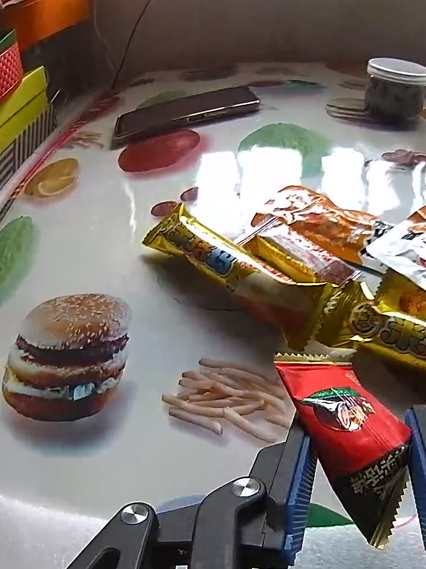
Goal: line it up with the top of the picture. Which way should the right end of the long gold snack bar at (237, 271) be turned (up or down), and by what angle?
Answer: turn it 35° up
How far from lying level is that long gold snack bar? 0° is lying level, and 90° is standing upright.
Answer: 1°
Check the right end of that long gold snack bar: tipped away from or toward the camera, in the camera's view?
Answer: toward
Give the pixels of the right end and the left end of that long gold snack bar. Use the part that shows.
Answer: (316, 326) and (158, 215)
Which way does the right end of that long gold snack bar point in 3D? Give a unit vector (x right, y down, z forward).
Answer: x=0.66, y=0.49, z=-0.57
